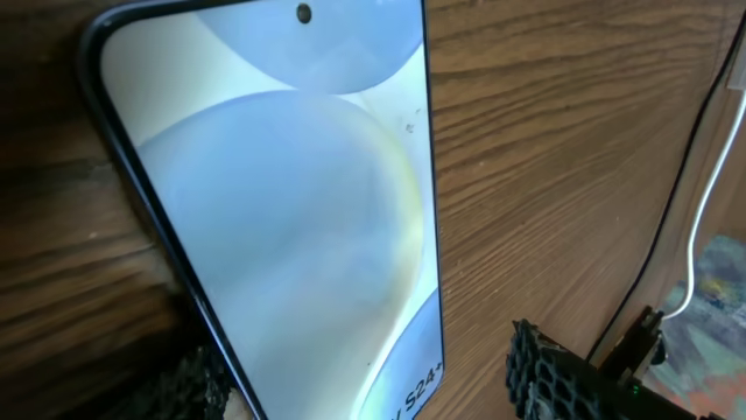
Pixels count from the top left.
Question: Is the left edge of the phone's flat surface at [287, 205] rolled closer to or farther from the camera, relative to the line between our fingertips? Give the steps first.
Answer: Normal (right, down, forward): x=0.61, y=0.32, z=-0.72
Line between the fingertips: x=1.00, y=0.01, z=0.00
Result: Closer.

